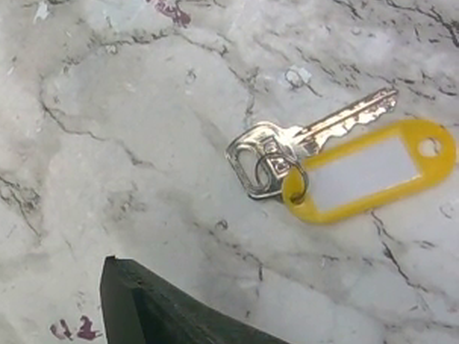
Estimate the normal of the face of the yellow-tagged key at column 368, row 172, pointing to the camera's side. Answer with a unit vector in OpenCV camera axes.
x=-0.10, y=-0.08, z=-0.99

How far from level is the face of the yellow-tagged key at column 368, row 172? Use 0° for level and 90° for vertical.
5 deg

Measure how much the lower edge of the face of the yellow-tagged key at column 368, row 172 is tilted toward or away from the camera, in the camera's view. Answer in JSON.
{"direction": "toward", "degrees": 5}

